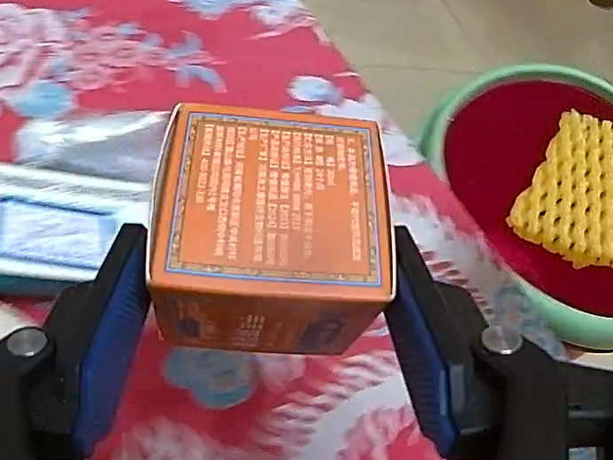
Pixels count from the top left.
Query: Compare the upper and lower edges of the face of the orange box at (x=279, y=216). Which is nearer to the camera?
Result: The lower edge.
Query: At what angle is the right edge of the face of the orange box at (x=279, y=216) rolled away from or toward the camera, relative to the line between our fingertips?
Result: Away from the camera by 6 degrees.
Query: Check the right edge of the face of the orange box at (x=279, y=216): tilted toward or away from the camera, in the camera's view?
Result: Away from the camera.
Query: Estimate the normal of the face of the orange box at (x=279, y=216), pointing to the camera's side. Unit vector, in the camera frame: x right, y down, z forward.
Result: [0.18, -0.43, -0.88]
